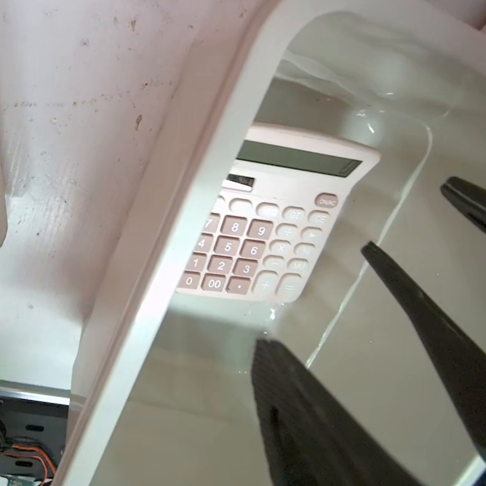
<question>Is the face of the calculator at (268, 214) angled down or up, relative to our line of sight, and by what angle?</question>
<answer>37 degrees down.</answer>
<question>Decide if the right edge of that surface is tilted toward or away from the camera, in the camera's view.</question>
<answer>Away.</answer>
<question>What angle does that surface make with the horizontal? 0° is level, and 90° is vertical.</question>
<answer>9 degrees.</answer>
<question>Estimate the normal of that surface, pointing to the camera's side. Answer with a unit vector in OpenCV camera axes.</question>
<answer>(0.29, 0.62, -0.73)</answer>
